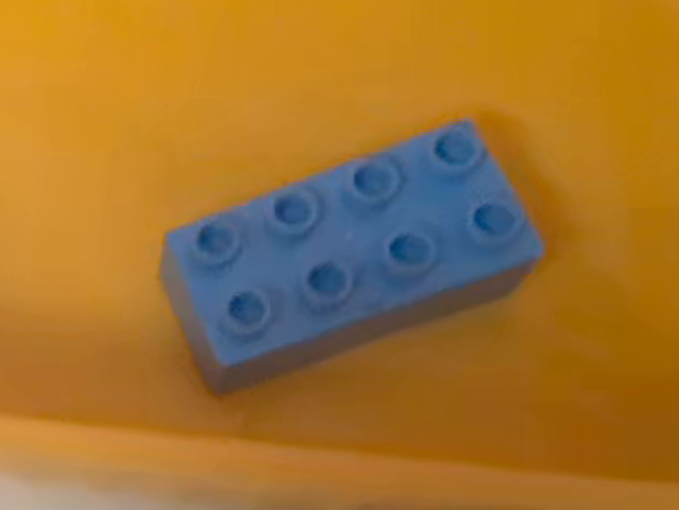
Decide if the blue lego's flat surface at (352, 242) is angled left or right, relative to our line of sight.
right
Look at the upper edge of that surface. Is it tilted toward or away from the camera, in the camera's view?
away
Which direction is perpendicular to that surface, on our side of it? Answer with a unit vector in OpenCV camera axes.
x=0.16, y=-0.37, z=-0.92
